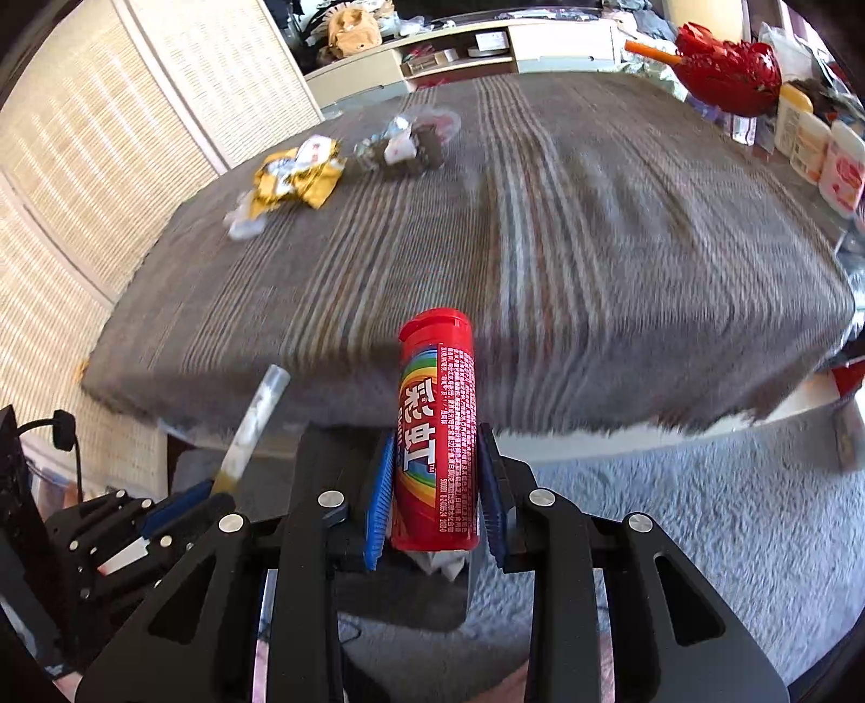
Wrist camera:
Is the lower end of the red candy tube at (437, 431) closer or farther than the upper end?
Closer
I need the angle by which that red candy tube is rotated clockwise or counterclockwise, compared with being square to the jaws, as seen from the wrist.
Clockwise by 1 degree
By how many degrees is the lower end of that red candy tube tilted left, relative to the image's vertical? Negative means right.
1
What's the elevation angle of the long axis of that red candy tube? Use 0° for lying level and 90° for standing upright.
3 degrees
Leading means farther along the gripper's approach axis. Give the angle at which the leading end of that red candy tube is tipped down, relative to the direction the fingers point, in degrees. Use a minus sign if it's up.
-47
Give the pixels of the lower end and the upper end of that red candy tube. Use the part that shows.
(435, 552) and (438, 308)
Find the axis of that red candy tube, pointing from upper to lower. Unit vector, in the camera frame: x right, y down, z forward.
x=-0.01, y=0.88, z=-0.48
